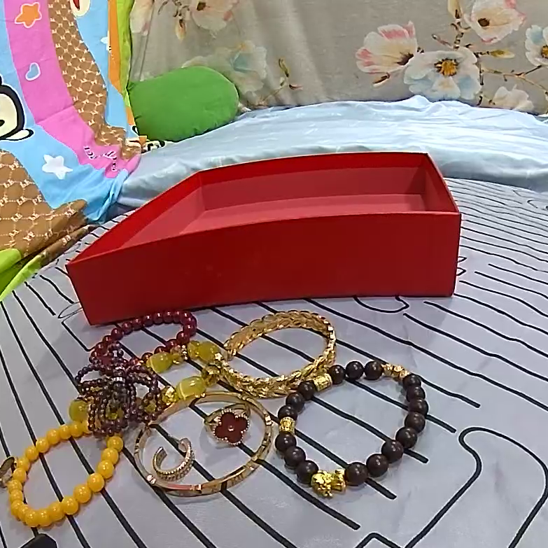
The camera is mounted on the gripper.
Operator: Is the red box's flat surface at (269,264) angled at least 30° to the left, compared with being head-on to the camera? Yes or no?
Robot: No
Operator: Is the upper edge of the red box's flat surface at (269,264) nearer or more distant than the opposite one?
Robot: Nearer
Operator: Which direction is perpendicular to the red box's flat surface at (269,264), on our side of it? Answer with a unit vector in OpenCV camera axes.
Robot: [-0.20, 0.46, -0.86]
